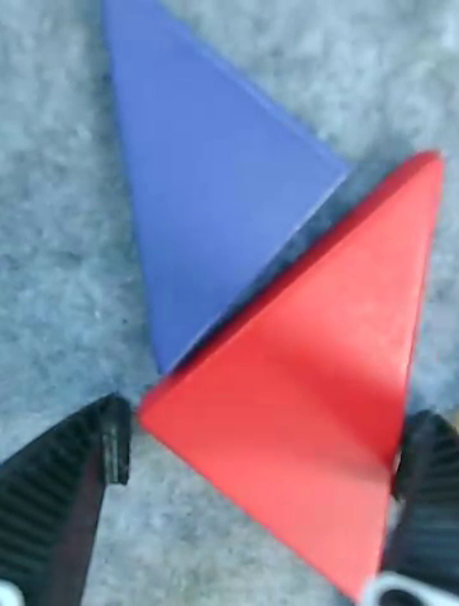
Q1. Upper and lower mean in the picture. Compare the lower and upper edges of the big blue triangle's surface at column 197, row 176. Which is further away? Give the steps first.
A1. Normal (right, down, forward): [0.04, 0.37, -0.93]
Result: lower

